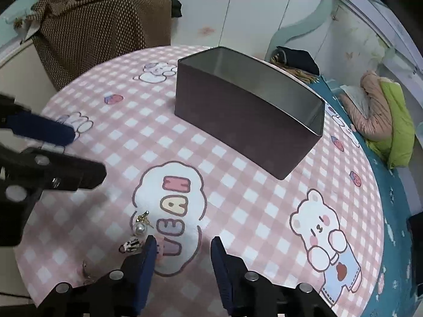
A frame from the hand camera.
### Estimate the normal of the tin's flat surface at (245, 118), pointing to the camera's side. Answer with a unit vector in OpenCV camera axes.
x=-0.52, y=0.60, z=-0.61

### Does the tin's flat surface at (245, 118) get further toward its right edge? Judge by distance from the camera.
No.

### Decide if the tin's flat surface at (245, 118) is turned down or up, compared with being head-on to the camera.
Down.

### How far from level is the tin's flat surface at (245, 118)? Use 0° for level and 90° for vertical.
90°.

